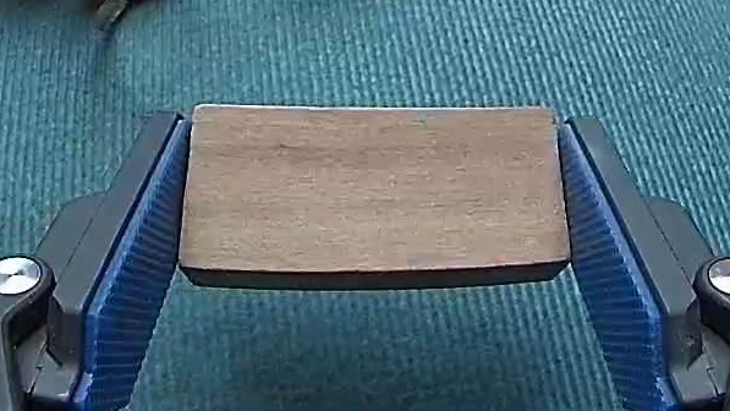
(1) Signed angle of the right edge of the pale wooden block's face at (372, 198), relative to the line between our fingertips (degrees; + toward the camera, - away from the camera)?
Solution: -2
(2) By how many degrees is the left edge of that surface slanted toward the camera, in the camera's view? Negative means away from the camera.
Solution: 3
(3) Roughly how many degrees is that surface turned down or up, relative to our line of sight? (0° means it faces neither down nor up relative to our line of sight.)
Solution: Up by 17°.
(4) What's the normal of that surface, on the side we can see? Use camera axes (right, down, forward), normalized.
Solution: (0.04, -0.29, -0.96)
